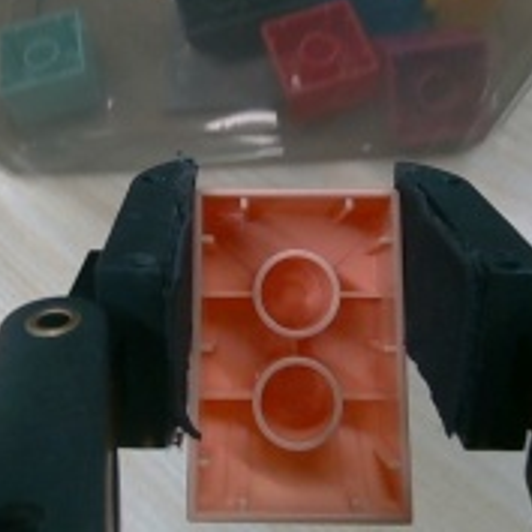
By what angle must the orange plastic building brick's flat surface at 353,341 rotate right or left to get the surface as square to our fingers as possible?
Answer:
Turn it 2° right
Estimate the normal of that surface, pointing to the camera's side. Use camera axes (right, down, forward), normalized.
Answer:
x=0.02, y=-0.15, z=-0.99
